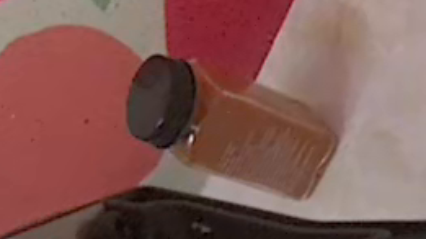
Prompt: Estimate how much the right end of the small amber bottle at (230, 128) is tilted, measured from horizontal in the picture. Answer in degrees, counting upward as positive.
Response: -22

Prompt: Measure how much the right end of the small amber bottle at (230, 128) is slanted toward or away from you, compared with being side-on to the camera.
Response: 32° away from me

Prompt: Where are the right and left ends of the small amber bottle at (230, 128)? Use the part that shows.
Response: (328, 167) and (129, 88)

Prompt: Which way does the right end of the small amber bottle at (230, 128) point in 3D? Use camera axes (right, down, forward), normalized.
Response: (0.81, 0.29, 0.51)

